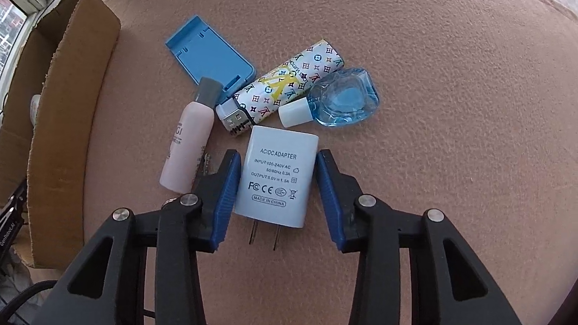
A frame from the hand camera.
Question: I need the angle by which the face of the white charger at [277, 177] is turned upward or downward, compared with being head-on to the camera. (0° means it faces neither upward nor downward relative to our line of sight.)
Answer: Upward by 2 degrees.

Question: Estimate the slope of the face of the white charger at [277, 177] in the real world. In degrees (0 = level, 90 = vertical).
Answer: 5 degrees.

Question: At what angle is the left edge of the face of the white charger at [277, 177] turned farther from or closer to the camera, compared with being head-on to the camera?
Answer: Farther from the camera by 5 degrees.

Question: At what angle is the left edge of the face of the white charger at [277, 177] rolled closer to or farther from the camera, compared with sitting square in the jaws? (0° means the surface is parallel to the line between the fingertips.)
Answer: Farther from the camera by 5 degrees.

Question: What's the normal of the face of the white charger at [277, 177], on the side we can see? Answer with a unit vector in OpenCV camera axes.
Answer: [-0.04, -0.11, -0.99]

